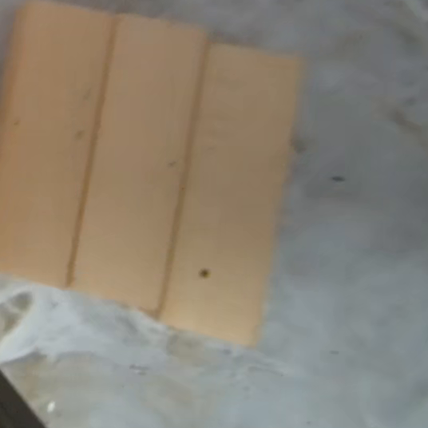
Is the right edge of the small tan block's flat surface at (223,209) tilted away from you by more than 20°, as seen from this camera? yes
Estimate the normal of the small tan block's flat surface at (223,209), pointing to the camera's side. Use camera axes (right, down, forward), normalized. (0.49, 0.12, -0.86)
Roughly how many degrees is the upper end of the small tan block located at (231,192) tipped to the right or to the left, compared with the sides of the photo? right by 8°
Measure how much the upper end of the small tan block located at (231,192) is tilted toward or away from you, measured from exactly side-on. 0°
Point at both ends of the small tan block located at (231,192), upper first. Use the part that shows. (251,47) and (210,339)
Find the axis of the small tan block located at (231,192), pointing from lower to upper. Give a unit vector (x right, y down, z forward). (0.18, -0.98, -0.03)
